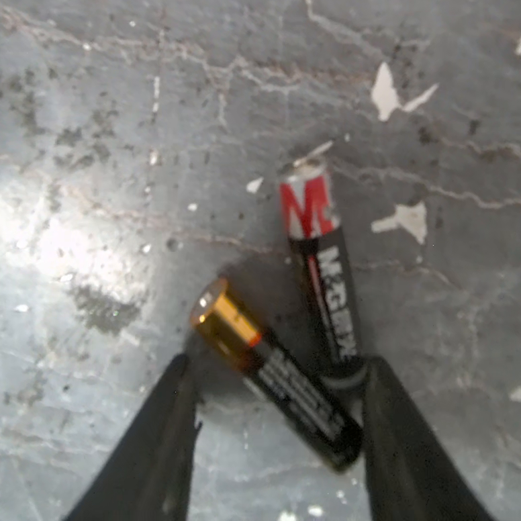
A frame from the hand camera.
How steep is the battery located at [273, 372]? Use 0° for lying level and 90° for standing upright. 3°
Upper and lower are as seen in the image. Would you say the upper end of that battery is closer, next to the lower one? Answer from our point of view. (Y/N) Y
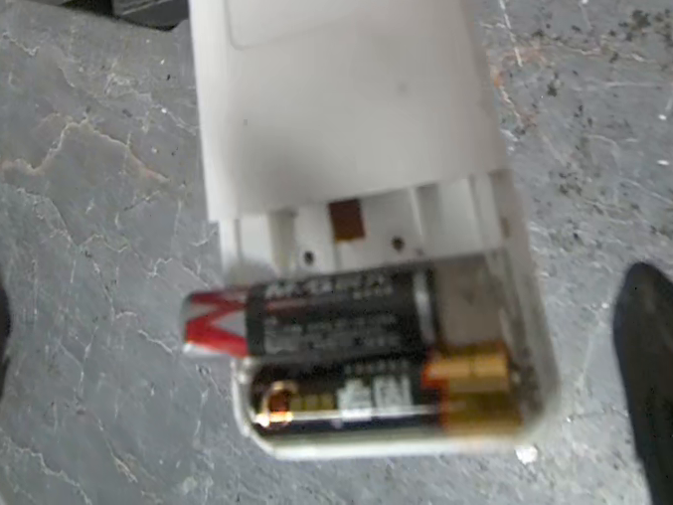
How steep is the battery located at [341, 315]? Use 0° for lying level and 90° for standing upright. 15°
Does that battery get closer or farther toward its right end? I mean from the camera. closer
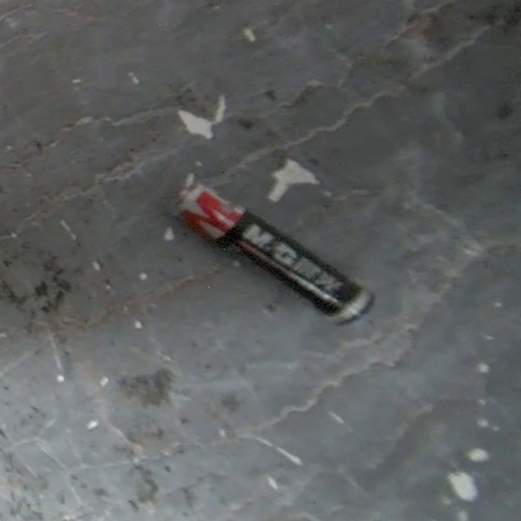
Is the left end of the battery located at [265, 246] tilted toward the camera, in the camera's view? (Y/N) Y
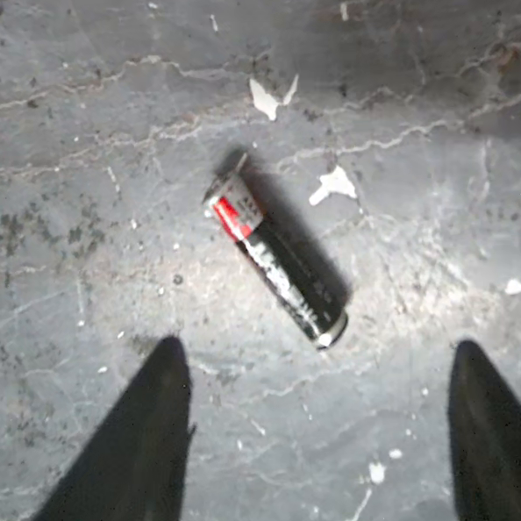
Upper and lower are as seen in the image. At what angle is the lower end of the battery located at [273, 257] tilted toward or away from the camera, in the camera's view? 20° away
